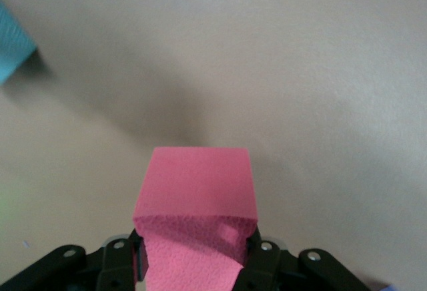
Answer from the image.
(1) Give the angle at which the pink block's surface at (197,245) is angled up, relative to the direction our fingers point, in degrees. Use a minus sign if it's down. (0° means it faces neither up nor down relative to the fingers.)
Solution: -22
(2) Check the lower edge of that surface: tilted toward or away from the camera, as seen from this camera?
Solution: Away
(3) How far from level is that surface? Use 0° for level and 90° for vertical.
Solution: 9°
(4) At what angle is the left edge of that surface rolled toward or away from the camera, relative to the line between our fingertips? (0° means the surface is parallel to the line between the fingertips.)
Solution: 0°
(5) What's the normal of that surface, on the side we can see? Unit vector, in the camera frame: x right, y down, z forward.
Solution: (-0.01, 0.49, -0.87)
